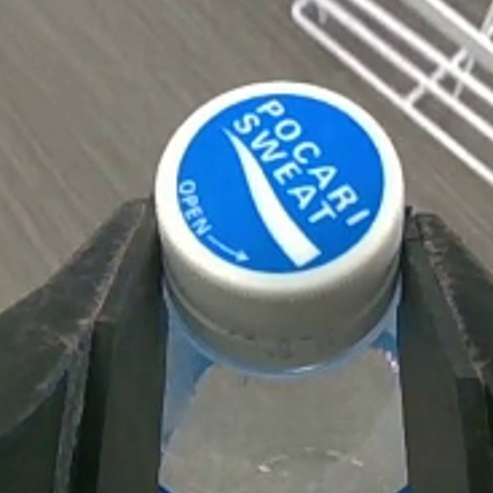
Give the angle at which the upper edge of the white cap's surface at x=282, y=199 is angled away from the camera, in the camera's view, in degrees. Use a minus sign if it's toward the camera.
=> 29
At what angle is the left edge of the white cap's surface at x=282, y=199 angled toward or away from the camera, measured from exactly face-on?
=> 0 degrees
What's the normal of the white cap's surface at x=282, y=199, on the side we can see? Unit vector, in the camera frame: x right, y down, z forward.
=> x=-0.02, y=-0.44, z=-0.90
